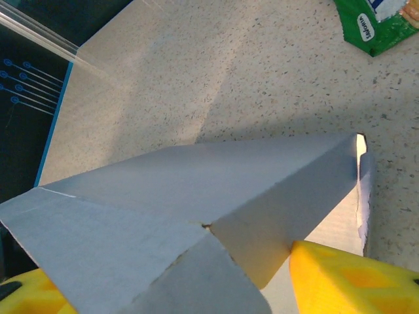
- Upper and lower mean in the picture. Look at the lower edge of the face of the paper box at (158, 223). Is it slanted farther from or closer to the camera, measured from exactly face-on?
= Closer
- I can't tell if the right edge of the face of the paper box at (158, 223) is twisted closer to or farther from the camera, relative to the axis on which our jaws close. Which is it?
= Closer
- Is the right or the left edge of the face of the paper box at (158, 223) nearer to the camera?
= Right
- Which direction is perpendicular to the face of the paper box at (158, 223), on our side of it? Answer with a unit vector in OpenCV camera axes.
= (-0.20, -0.96, -0.18)
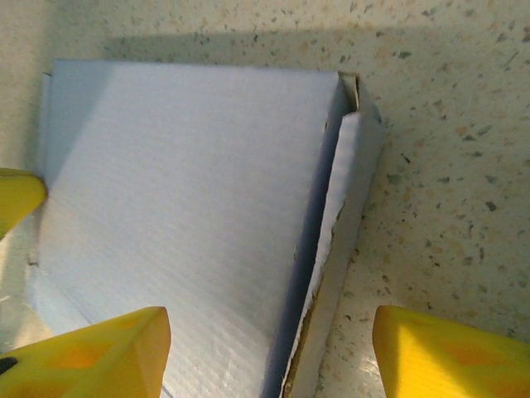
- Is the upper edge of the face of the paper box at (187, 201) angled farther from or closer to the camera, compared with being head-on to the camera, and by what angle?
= 1 deg farther
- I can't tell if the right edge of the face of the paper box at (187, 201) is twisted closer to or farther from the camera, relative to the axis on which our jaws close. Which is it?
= Closer
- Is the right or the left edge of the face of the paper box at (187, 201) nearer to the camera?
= Right
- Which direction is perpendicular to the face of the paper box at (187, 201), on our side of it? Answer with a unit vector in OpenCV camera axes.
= (-0.59, -0.01, -0.81)
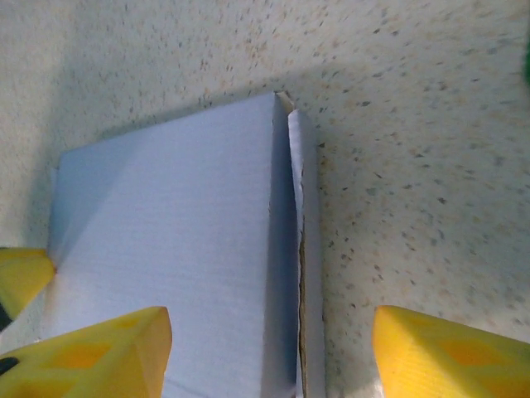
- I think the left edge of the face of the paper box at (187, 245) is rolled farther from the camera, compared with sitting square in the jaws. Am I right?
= Yes
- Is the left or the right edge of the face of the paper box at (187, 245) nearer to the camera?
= Right
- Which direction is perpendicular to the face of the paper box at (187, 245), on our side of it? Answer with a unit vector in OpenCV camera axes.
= (-0.57, -0.13, -0.81)
